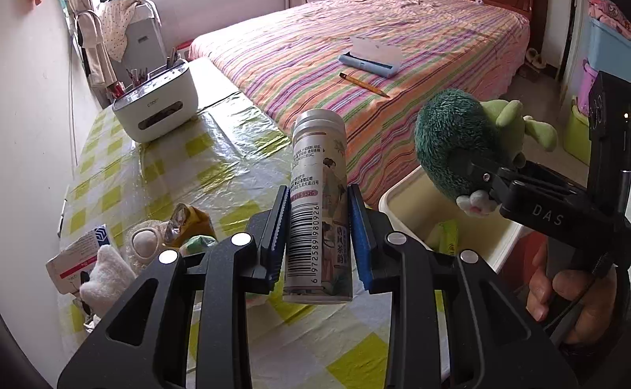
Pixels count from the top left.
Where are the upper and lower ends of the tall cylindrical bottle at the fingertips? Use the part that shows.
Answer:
(318, 108) and (317, 304)
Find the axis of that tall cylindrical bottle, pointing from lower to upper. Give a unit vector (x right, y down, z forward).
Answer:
(0.01, -0.91, 0.42)
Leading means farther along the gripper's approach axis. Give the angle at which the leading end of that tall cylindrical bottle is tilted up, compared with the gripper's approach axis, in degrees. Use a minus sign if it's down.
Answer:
36
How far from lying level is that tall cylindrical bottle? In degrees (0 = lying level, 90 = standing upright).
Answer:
12°
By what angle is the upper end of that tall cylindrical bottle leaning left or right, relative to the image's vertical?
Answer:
0°
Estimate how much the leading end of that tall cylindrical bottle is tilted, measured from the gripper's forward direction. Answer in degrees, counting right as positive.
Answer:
1
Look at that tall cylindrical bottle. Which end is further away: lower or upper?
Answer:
upper
